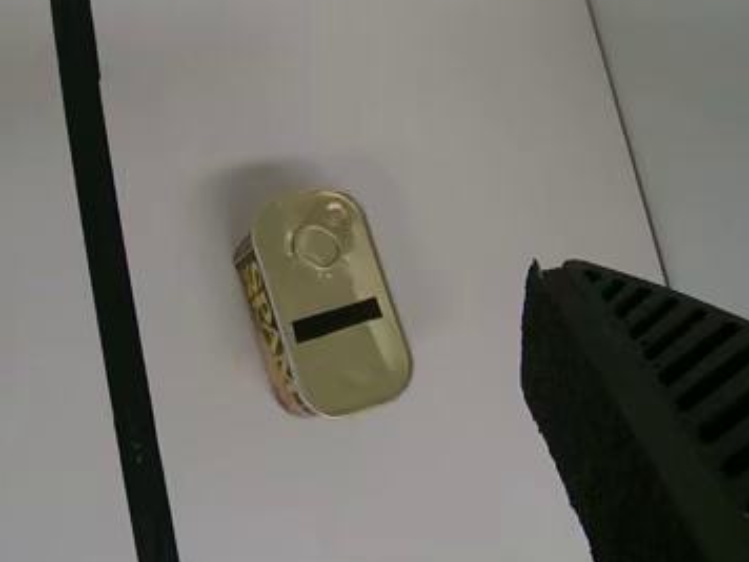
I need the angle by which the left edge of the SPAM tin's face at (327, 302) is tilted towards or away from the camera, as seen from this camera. 17 degrees towards
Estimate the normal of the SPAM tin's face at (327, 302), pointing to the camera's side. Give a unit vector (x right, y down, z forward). [0.35, -0.18, -0.92]
